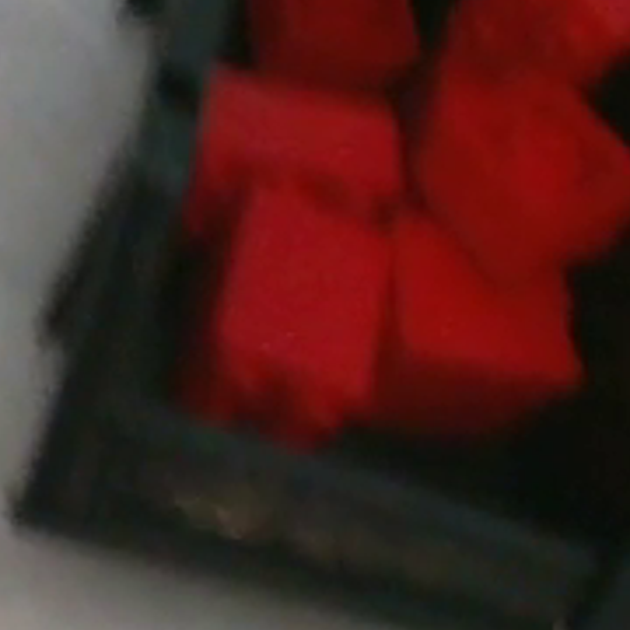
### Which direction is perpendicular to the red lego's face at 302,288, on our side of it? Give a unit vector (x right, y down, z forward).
[0.40, -0.45, -0.80]

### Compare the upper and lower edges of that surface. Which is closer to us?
lower

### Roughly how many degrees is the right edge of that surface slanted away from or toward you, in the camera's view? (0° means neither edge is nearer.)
26° away

